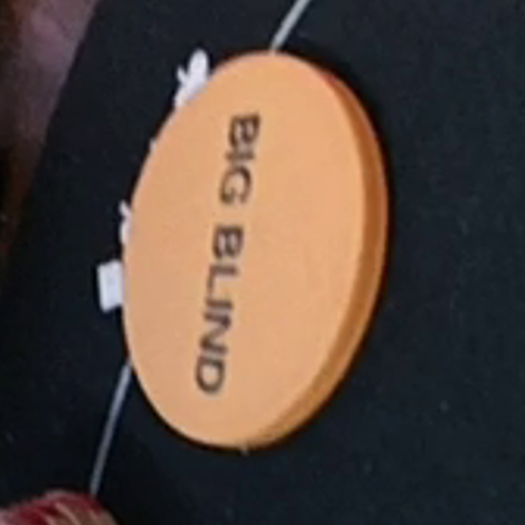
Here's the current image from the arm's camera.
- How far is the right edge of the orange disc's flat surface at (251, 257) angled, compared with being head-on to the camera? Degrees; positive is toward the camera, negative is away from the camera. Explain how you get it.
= Normal (right, down, forward): (-0.78, -0.15, -0.61)
Result: 53
